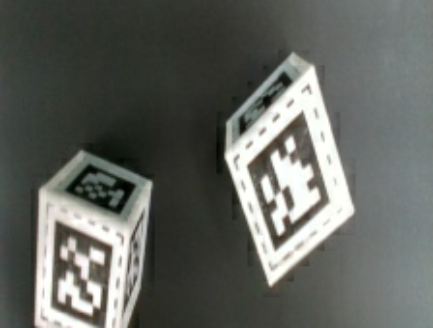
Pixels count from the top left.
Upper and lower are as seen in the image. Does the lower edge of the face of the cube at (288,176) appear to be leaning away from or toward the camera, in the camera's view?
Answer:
Away.
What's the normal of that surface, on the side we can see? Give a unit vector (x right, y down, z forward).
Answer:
[-0.06, 0.24, -0.97]
